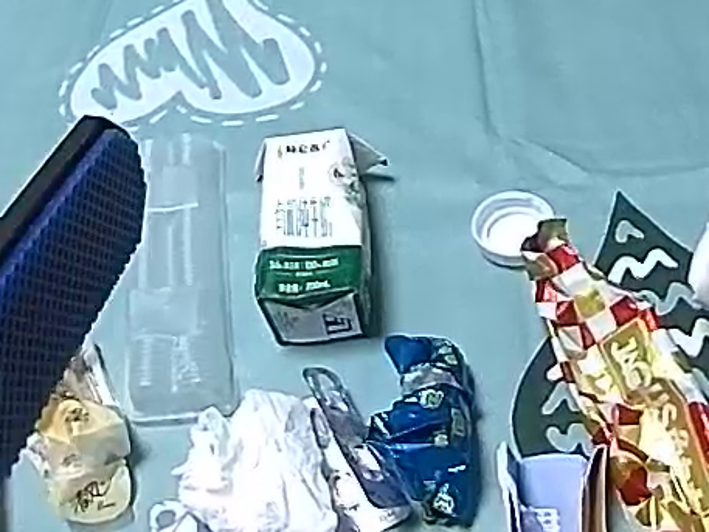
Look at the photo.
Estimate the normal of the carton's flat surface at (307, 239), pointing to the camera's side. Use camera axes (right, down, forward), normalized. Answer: (-0.03, -0.54, -0.84)
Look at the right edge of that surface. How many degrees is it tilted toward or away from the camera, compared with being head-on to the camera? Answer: 5 degrees toward
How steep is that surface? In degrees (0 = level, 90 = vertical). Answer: 7 degrees
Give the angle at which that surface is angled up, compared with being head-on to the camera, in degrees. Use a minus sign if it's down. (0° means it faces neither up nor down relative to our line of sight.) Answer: 34
